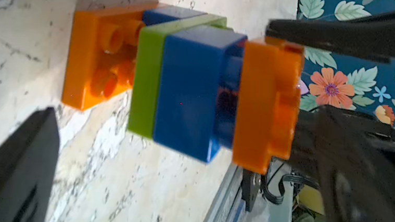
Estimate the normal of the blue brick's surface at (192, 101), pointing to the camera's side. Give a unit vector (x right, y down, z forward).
[-0.34, 0.30, -0.89]
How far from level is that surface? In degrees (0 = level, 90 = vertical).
86°
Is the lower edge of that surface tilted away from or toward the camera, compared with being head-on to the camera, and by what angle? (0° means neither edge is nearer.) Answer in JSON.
{"direction": "away", "degrees": 18}
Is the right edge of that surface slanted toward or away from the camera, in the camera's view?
Toward
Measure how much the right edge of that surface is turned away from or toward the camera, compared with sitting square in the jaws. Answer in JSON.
{"direction": "toward", "degrees": 21}
